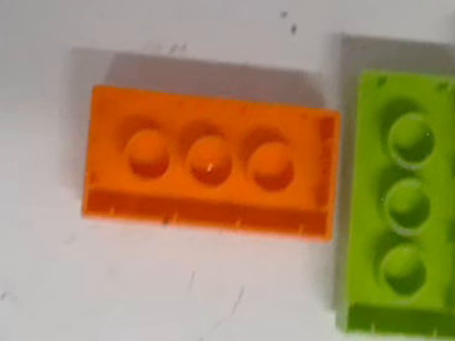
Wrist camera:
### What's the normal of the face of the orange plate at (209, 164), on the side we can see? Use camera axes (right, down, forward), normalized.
(0.16, -0.06, -0.99)

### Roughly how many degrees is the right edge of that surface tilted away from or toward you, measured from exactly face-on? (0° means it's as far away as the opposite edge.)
Away by 8 deg

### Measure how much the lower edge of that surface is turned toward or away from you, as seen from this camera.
Toward by 4 deg

